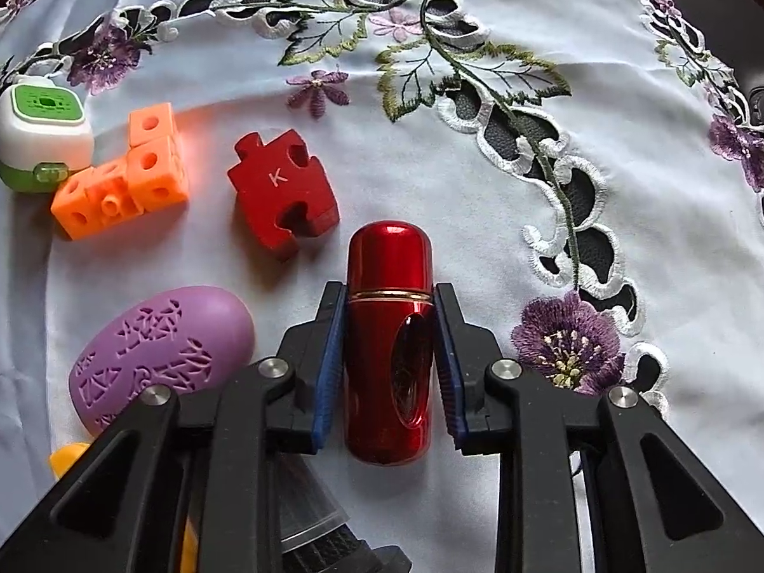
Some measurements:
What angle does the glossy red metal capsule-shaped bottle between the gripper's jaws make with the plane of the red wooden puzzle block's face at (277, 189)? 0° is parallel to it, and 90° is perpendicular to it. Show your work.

Ends: upper (389, 220); lower (386, 464)
Axis, lower to upper (right, down, forward): [0.02, -0.99, 0.16]
Other normal: [0.01, -0.22, -0.97]
Result: 4 degrees

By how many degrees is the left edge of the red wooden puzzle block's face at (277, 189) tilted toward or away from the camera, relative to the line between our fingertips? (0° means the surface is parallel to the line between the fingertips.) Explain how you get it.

Normal (right, down, forward): [0.01, -0.22, -0.97]
Line between the fingertips: [1.00, 0.00, -0.01]
Result: Toward by 1 degree

